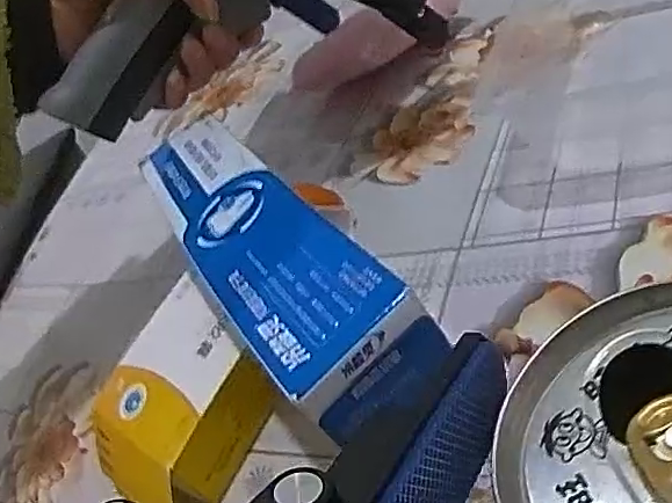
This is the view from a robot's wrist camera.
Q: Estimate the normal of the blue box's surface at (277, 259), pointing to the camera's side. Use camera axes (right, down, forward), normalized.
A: (-0.46, -0.68, -0.57)
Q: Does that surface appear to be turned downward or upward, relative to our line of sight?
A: upward
